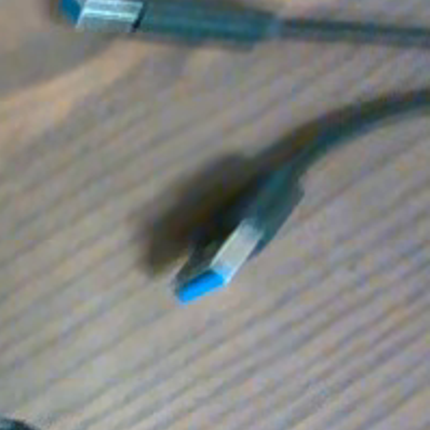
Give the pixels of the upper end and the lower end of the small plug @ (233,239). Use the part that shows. (293,175) and (178,299)
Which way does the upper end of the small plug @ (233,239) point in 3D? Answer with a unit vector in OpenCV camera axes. (0.46, -0.57, 0.68)
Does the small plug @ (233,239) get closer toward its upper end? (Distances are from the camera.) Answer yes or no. no
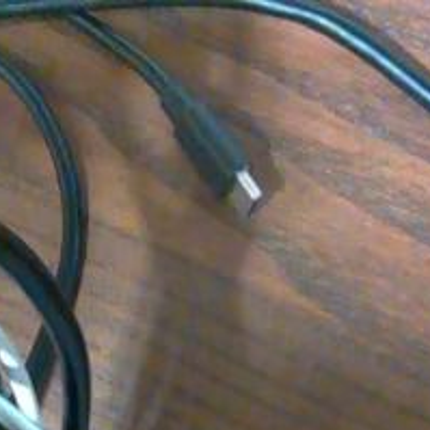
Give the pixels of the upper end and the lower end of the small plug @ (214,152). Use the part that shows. (171,91) and (257,212)
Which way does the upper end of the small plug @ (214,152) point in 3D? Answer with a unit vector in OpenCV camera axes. (-0.55, -0.79, 0.29)
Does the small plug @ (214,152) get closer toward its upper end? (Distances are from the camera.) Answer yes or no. no
